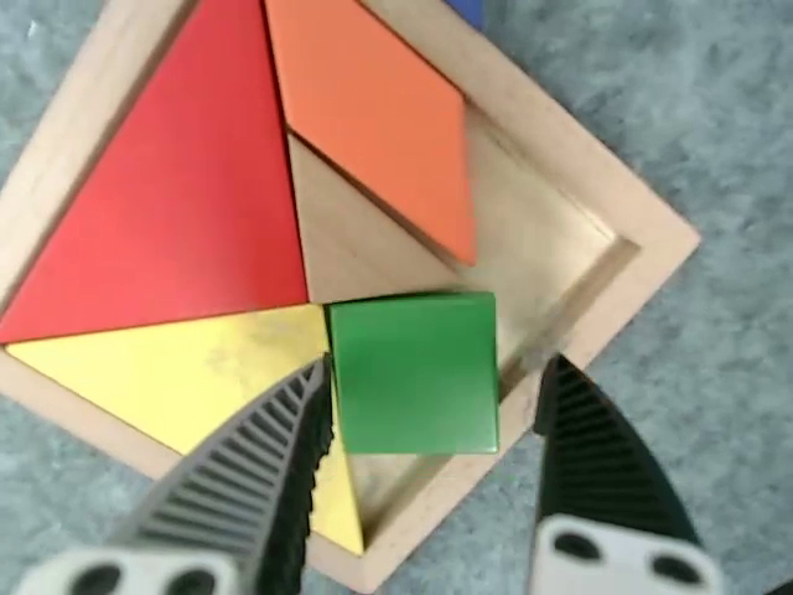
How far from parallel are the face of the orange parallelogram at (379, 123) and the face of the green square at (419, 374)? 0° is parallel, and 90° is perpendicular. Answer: 8 degrees
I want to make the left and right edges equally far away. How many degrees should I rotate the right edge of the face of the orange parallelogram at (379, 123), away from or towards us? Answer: Turn it 5 degrees towards us
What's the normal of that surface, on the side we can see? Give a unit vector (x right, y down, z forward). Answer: x=0.11, y=0.37, z=-0.92
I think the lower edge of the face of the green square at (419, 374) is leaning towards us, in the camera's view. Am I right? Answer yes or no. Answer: No
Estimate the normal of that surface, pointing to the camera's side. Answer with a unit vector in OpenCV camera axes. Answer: x=-0.02, y=0.35, z=-0.94
